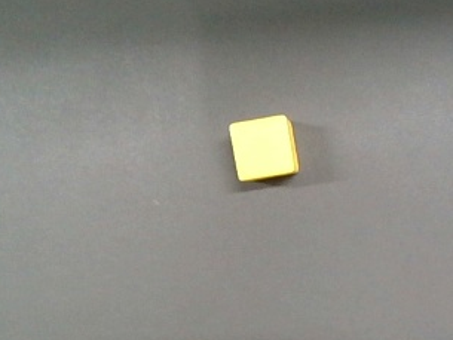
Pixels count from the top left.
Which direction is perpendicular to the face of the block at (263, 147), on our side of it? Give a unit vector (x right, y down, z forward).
(-0.17, -0.08, -0.98)
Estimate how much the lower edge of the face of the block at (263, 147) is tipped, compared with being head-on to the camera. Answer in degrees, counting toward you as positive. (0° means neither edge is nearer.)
7
